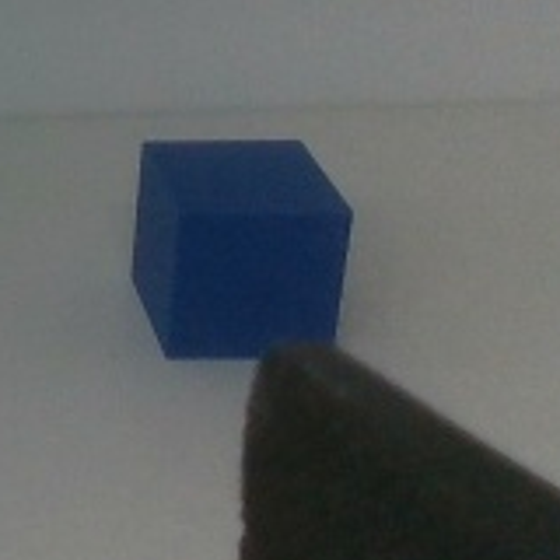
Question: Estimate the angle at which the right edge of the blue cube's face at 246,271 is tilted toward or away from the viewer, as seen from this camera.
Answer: 17° away from the viewer

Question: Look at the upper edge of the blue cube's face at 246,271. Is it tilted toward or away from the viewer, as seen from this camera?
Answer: toward the viewer

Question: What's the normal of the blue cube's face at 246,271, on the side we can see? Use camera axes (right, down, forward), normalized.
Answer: x=0.27, y=0.51, z=-0.82

